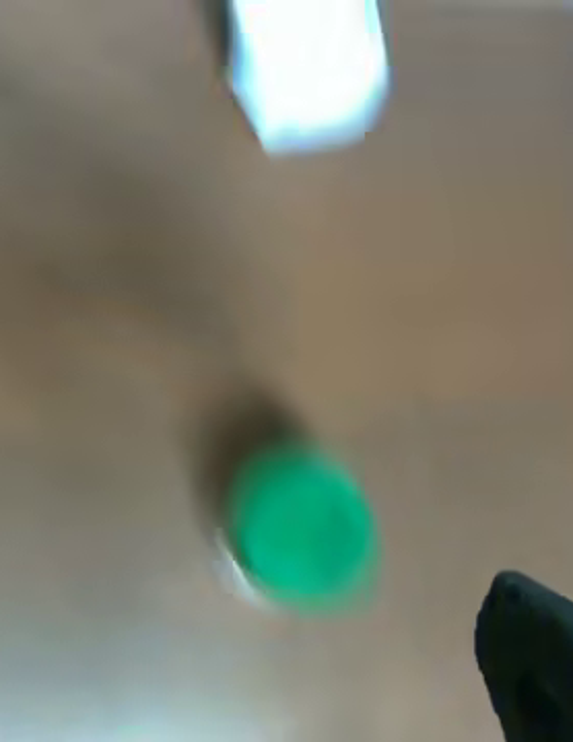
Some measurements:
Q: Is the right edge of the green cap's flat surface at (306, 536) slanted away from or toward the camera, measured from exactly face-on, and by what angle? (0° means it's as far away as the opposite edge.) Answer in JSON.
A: {"direction": "away", "degrees": 18}
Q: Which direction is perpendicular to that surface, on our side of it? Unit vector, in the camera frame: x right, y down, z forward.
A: x=0.27, y=-0.33, z=-0.90
